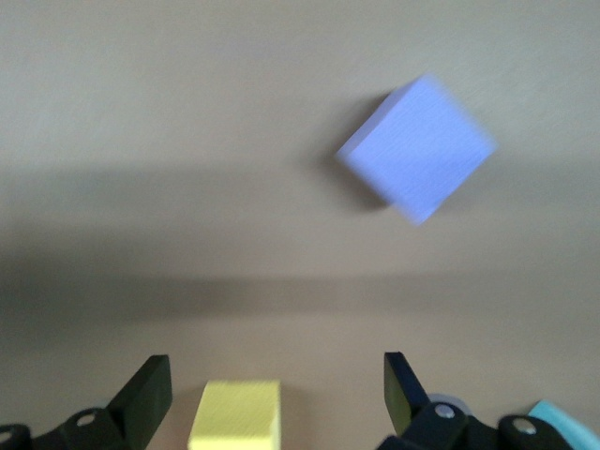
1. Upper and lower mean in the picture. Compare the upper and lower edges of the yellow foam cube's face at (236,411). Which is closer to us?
the lower edge
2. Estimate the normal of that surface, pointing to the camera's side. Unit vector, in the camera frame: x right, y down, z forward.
x=0.02, y=-0.98, z=-0.20
